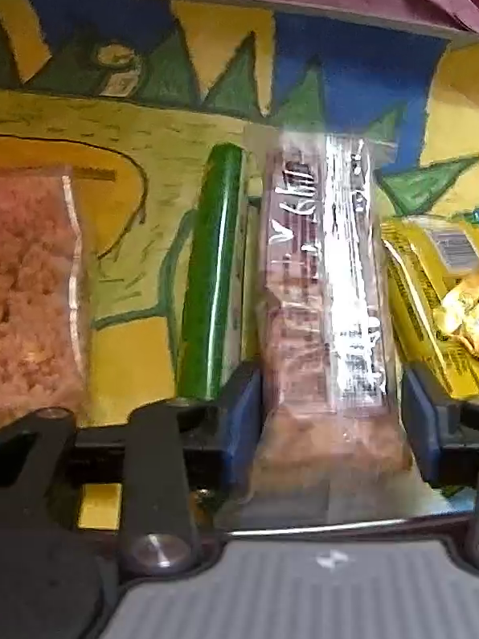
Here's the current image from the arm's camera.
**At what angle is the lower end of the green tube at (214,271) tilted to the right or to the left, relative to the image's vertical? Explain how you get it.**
Ends: lower (205,400); upper (227,143)
Result: 5° left

